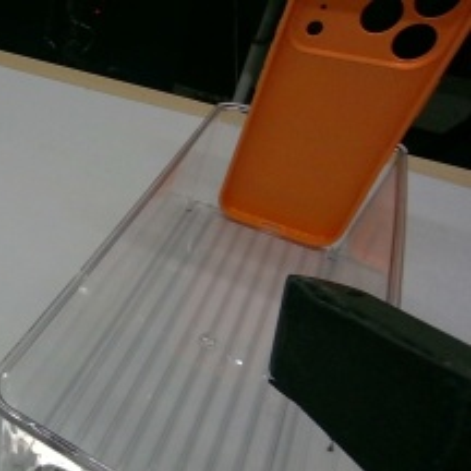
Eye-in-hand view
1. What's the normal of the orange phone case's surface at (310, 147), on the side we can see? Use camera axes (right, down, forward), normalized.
(-0.24, 0.48, -0.85)
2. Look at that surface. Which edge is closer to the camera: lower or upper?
The upper edge.
